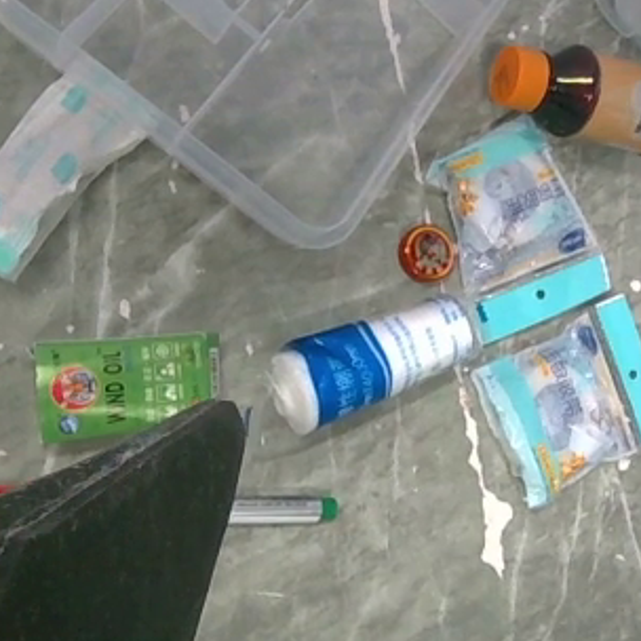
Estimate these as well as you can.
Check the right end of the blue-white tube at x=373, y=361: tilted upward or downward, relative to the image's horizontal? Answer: Up.
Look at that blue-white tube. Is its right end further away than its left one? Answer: Yep.
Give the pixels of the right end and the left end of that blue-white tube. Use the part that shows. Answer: x=470, y=324 and x=272, y=398
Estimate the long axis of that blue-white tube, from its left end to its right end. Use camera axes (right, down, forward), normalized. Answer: [0.88, -0.30, 0.38]
